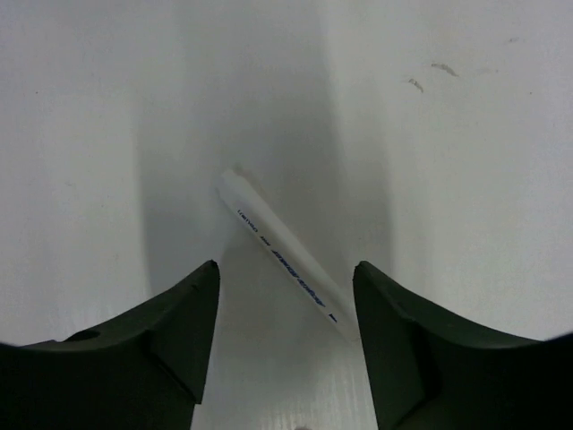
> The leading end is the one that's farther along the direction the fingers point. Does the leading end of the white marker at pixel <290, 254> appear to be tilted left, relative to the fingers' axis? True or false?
True.
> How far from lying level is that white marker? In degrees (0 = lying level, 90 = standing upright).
0°.
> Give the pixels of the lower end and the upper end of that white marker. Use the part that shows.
<361, 336> and <222, 174>
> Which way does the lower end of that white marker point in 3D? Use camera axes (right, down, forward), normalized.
x=0.65, y=0.76, z=-0.01
